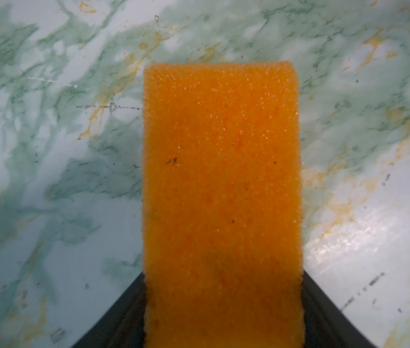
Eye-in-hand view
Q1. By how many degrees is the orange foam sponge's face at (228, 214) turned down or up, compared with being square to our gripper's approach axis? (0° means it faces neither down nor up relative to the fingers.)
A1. Up by 31°.

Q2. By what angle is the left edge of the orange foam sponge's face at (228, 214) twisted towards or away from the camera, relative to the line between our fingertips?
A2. Away by 2°.

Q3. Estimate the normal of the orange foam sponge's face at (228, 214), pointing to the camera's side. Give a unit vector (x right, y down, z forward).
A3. x=-0.11, y=-0.01, z=-0.99

